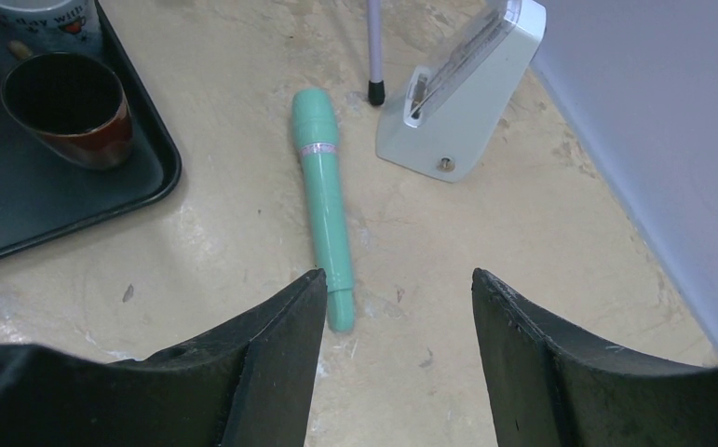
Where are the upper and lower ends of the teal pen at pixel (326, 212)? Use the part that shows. (308, 88) and (345, 331)
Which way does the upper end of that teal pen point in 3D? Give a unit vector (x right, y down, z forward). (-0.16, -0.97, 0.20)
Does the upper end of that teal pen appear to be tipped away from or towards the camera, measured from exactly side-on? away from the camera
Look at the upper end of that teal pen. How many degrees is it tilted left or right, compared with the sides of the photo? 9° left
